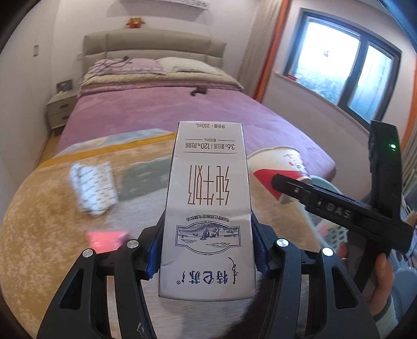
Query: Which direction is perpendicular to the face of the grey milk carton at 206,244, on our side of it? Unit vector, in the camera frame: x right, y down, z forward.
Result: (0.04, -0.57, -0.82)
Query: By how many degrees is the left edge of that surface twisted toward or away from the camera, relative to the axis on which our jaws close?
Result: 2° toward
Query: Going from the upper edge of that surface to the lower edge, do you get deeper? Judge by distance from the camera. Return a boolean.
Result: false
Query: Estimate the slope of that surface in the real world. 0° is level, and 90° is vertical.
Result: 14°
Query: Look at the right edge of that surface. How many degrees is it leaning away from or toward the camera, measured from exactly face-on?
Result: 2° away
